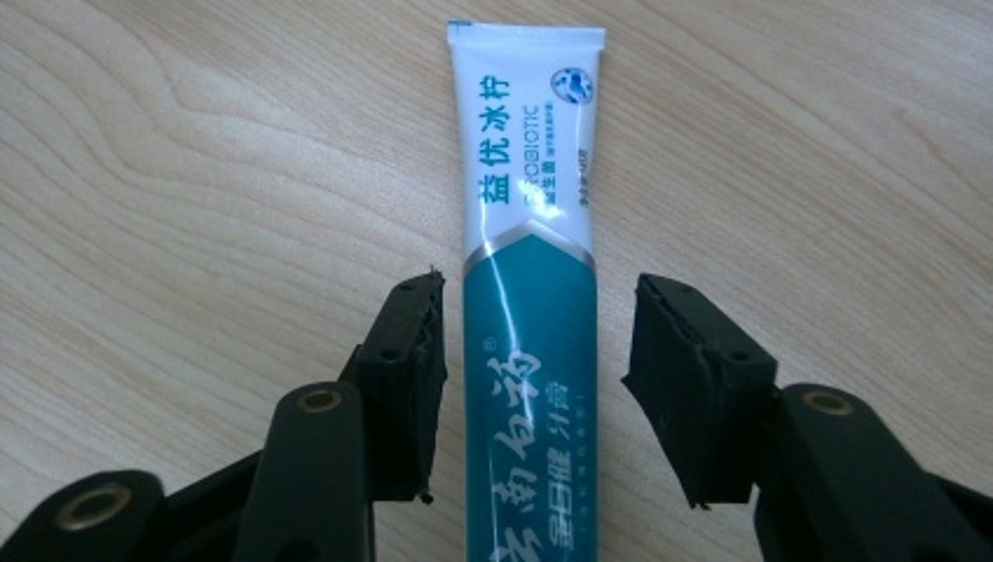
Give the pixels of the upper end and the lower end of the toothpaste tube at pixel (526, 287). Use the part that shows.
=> (513, 19) and (539, 561)
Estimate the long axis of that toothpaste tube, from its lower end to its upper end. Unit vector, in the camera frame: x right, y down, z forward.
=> (-0.03, -0.97, 0.24)
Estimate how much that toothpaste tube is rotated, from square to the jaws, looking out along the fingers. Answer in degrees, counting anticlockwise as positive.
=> 2
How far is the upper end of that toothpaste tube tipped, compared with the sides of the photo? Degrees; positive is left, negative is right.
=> 3
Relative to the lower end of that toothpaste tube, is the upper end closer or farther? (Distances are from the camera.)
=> Farther
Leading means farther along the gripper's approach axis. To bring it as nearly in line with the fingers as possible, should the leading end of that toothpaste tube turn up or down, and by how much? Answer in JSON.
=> {"turn": "down", "degrees": 58}
